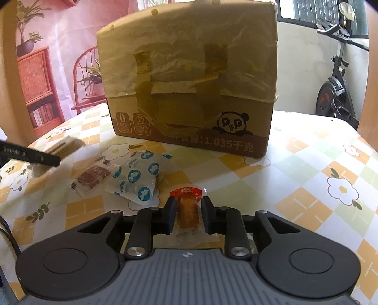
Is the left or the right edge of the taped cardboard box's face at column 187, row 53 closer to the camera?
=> The right edge.
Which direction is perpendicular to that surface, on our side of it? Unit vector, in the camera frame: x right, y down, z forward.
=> (-0.40, 0.51, -0.76)
